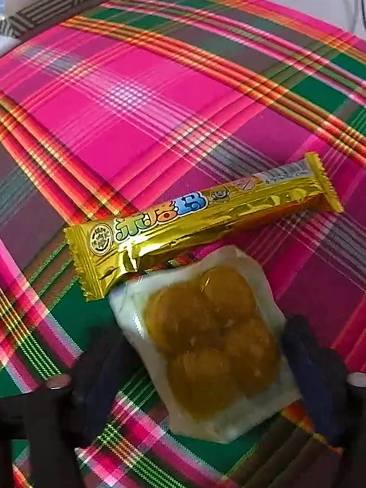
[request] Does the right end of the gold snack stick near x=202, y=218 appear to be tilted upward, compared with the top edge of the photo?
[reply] yep
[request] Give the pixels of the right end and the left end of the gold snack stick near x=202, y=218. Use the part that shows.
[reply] x=331, y=174 and x=74, y=266
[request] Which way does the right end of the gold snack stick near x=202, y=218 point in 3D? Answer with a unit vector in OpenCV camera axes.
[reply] (0.94, -0.34, 0.05)
